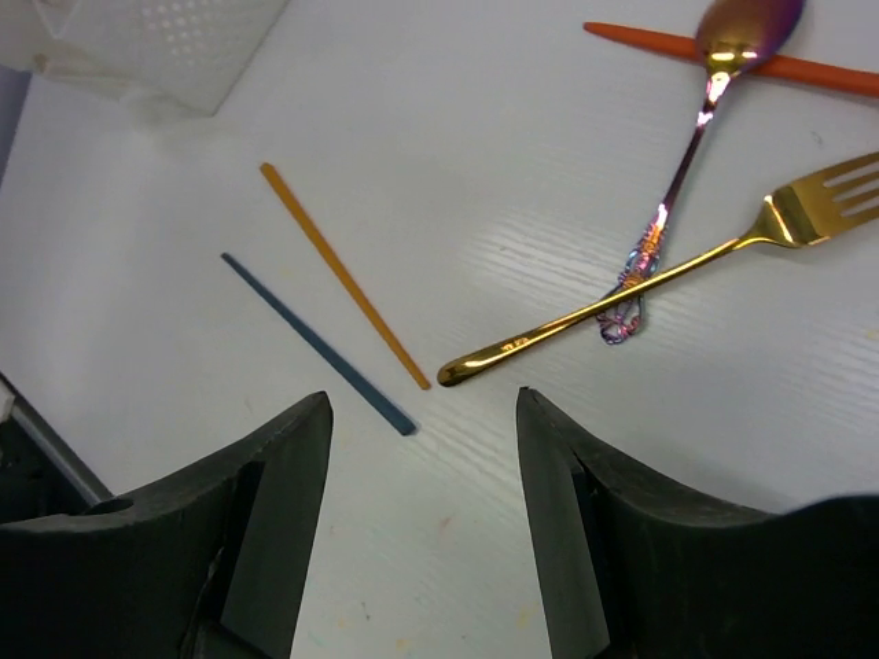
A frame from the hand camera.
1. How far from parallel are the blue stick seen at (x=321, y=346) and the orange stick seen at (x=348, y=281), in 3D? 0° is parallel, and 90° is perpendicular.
13 degrees
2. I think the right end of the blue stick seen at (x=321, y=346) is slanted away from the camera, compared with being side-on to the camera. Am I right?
no
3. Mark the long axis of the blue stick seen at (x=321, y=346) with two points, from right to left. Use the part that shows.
(x=413, y=434) and (x=223, y=254)
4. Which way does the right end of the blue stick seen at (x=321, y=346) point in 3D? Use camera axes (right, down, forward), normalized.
(0.69, 0.55, -0.47)
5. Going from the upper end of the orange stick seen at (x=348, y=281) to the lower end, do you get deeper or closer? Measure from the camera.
closer
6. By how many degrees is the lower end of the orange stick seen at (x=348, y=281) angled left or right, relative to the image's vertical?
36 degrees right
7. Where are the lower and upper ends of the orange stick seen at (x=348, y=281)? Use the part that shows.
(x=427, y=389) and (x=262, y=164)
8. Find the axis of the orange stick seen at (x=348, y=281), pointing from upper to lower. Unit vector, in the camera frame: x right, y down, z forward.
(0.57, 0.72, -0.40)
